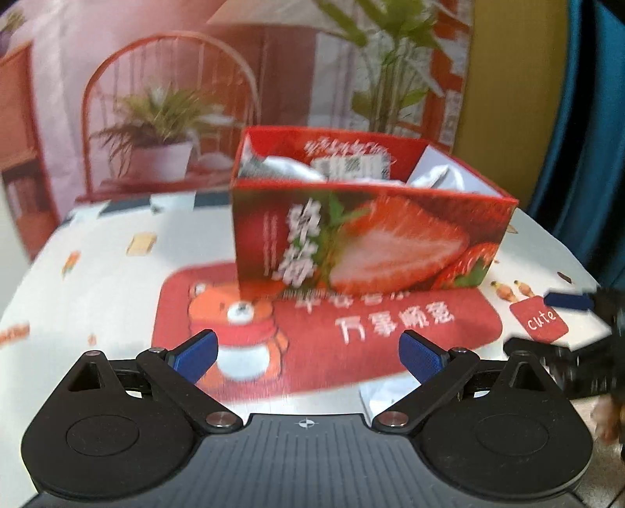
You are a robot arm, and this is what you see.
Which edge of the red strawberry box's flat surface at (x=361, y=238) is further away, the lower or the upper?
The lower edge.
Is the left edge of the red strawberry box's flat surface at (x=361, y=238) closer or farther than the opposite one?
Closer.
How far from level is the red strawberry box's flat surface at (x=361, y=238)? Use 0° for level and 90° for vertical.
90°.
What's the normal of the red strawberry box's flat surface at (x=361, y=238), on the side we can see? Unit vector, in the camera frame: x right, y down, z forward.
(0.14, 0.59, -0.79)
